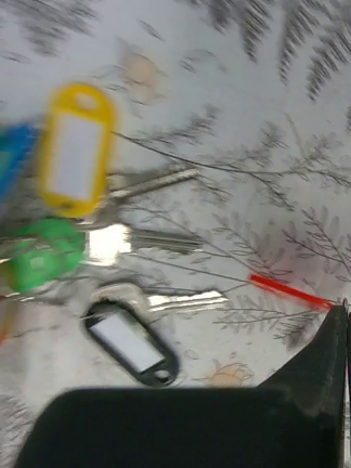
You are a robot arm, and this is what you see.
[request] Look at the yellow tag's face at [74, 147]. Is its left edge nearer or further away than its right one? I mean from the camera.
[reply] Further away
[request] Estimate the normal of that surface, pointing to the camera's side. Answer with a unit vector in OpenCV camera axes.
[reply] x=-0.26, y=0.22, z=-0.94
